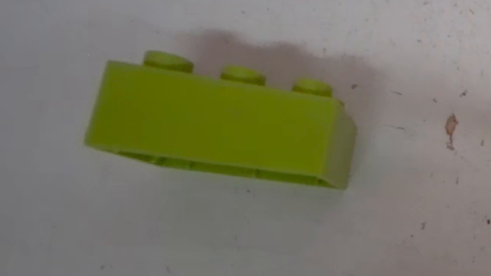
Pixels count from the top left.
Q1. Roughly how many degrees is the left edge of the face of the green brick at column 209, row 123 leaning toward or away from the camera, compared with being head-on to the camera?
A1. 20 degrees away from the camera

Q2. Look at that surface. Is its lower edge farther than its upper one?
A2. no

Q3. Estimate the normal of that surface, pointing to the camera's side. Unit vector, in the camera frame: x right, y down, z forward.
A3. (-0.30, -0.15, -0.94)

